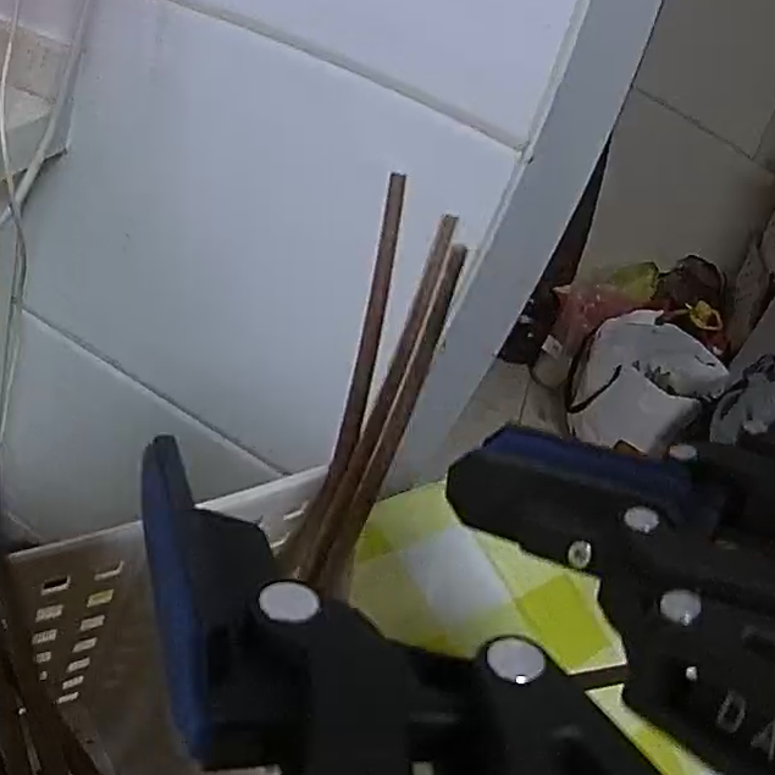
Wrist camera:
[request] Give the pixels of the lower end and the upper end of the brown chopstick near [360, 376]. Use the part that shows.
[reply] [302, 575] and [402, 174]
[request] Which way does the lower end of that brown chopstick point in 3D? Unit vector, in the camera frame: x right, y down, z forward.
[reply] x=-0.24, y=0.94, z=0.22
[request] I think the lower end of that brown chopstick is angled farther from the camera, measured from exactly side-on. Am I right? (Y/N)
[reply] Y
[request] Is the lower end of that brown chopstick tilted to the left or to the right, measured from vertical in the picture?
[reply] Left
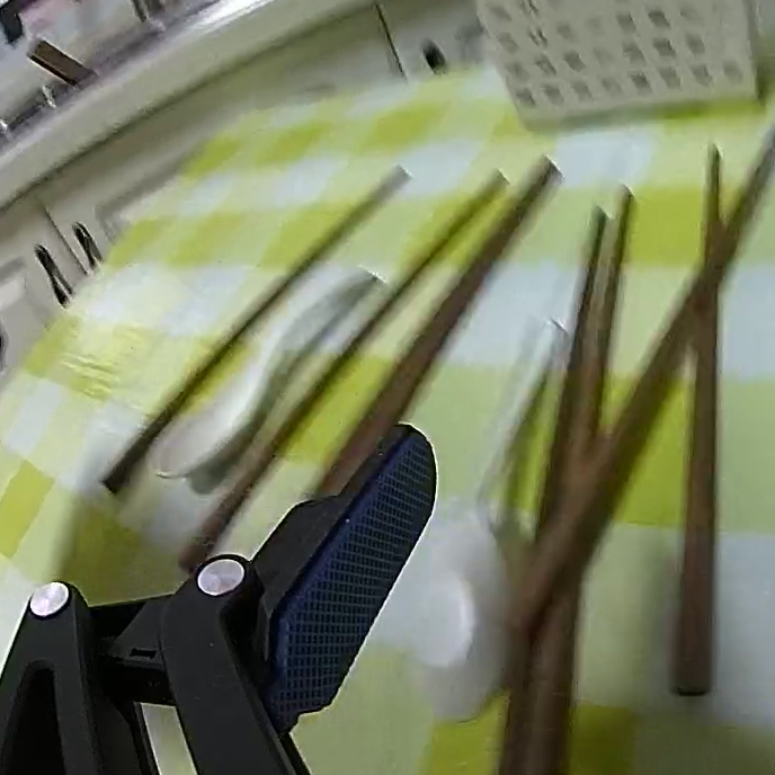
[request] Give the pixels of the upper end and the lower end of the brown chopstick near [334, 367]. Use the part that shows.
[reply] [502, 176] and [184, 568]
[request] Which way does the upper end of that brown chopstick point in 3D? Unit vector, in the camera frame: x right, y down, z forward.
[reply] x=0.60, y=-0.74, z=0.30
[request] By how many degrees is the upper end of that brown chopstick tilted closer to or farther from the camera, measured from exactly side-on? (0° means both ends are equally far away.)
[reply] 18° farther
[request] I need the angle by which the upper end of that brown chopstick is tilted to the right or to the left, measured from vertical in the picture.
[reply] 39° right
